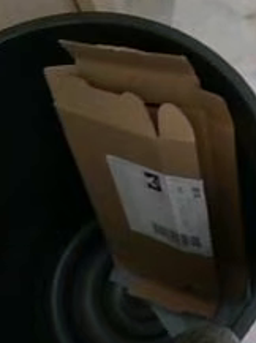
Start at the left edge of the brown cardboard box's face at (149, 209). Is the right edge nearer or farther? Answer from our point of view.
nearer

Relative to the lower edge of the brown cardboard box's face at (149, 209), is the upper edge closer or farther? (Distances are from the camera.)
closer

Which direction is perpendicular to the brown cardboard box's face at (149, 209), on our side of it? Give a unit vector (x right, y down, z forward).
x=-0.53, y=0.68, z=-0.51

